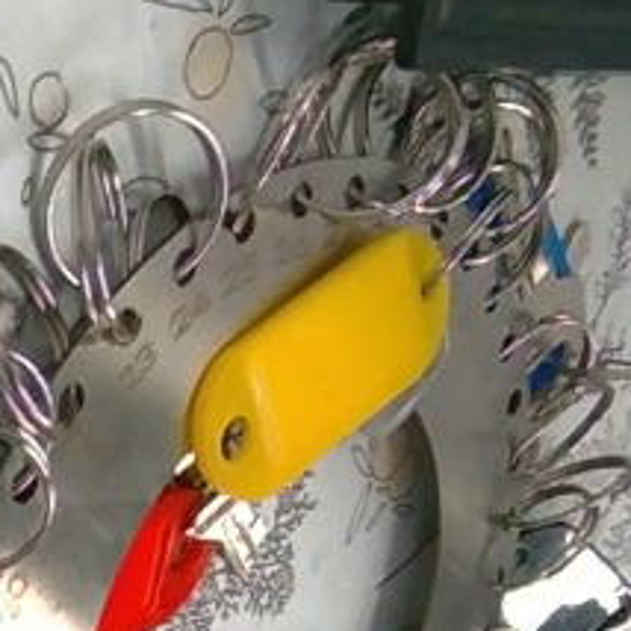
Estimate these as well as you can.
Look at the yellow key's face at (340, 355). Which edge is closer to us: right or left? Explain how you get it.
Normal (right, down, forward): (0.78, 0.09, -0.62)
Result: Left
